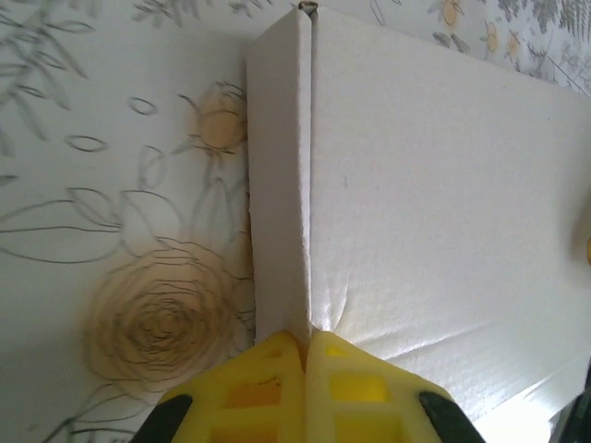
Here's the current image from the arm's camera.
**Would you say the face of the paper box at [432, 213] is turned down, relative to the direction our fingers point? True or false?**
false

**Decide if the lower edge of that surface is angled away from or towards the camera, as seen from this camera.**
away from the camera

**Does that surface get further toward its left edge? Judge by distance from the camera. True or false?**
false

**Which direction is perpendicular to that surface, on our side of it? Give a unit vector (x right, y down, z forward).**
x=0.58, y=0.10, z=-0.81

